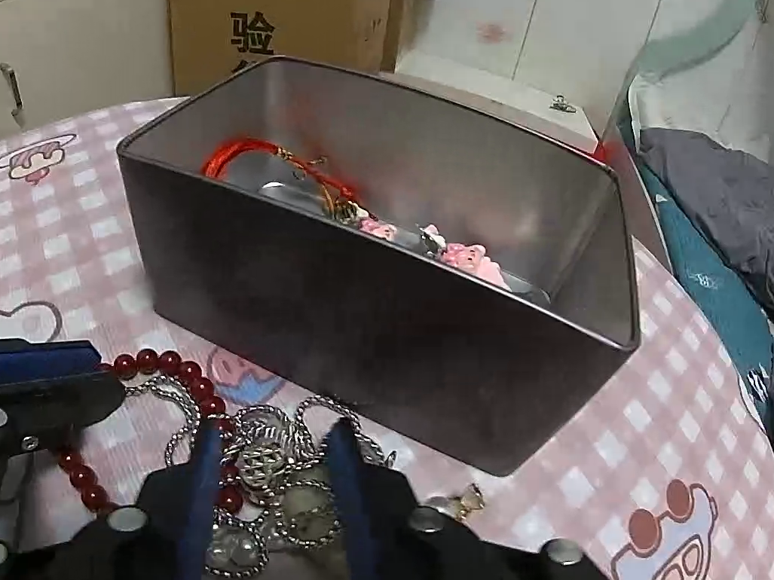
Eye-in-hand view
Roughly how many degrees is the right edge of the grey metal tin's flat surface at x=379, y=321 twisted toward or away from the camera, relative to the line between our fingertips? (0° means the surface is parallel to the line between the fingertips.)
30 deg toward the camera.
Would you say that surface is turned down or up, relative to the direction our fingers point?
Down.
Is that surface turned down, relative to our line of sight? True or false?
True.
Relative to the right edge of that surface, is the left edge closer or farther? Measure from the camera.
Farther.
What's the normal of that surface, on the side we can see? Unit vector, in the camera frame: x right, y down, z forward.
[-0.34, 0.62, -0.71]
